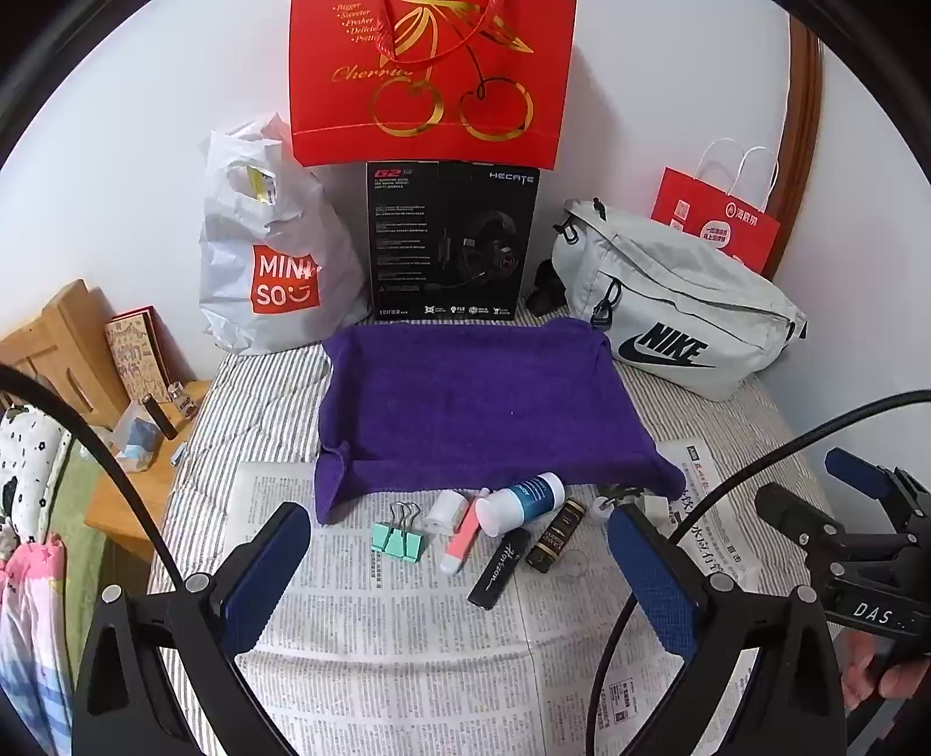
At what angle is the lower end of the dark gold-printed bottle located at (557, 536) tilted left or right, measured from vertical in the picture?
left by 35 degrees

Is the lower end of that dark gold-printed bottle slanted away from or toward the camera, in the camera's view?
toward the camera

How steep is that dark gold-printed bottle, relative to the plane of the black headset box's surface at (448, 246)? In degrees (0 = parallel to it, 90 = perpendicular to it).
45 degrees

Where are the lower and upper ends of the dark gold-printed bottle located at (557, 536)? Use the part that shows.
(533, 569) and (580, 502)

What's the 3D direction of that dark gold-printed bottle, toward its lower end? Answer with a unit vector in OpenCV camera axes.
(-0.63, 0.50, -0.60)

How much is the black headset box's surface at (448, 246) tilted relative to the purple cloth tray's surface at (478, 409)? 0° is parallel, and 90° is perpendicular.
89 degrees

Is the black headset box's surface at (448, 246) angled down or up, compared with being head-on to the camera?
down

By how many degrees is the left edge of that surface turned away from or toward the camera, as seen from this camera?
toward the camera by 4 degrees

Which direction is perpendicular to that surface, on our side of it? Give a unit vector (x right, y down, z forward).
(0.11, 0.69, -0.72)

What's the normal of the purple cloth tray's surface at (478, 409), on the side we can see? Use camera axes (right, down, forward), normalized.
(0.07, -0.71, -0.70)

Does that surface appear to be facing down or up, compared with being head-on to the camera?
up

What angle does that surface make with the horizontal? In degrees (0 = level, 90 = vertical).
1 degree

